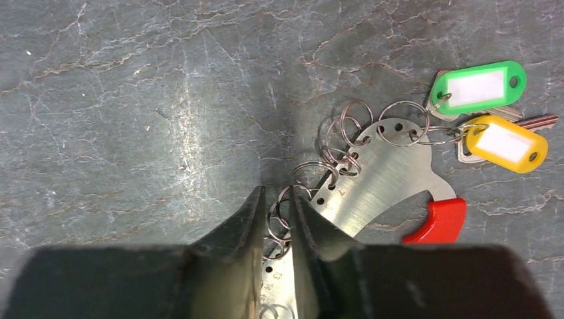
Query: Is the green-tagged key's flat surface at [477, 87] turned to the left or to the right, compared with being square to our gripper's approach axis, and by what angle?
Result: 1° right
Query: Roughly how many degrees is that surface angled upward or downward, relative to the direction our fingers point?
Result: 37° up
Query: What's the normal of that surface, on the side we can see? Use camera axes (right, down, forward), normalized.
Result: [0.01, 0.24, -0.97]
